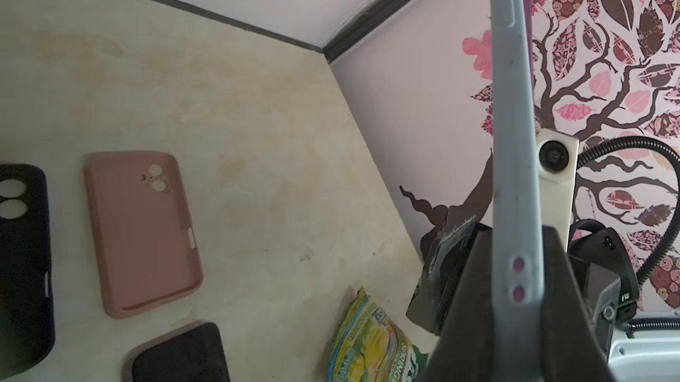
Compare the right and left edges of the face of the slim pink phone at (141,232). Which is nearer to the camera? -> Left.
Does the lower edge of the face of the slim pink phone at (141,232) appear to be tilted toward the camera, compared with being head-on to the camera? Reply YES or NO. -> YES
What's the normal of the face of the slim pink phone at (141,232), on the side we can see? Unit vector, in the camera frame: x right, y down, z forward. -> (0.67, -0.48, -0.56)
